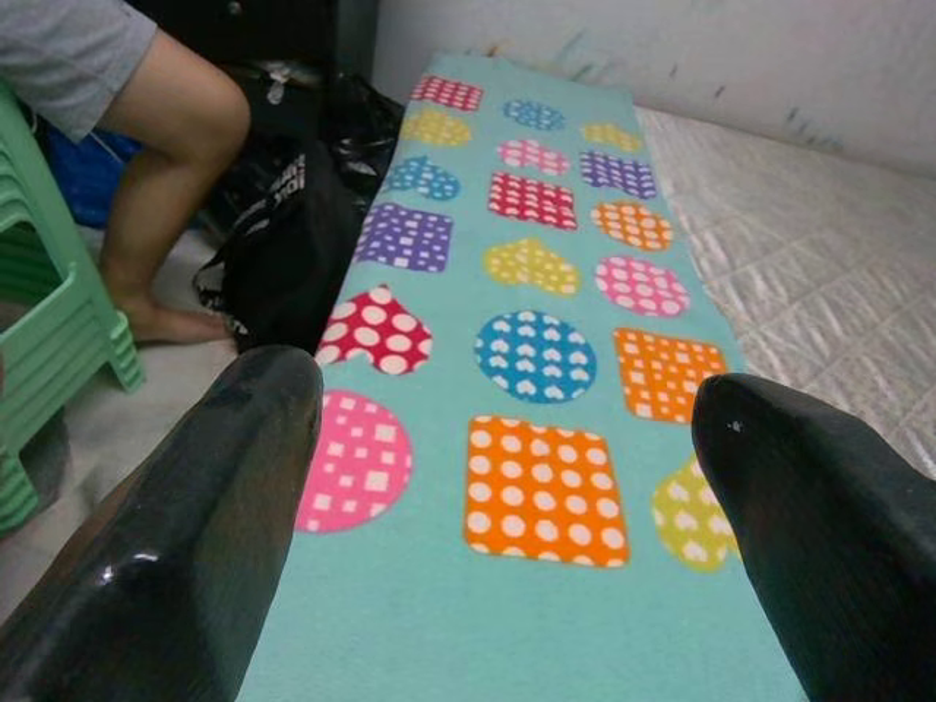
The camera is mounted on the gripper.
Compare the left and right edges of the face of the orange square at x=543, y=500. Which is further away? the right edge
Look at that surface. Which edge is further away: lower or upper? the upper edge
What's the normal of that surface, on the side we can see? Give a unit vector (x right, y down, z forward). [0.20, -0.74, -0.64]
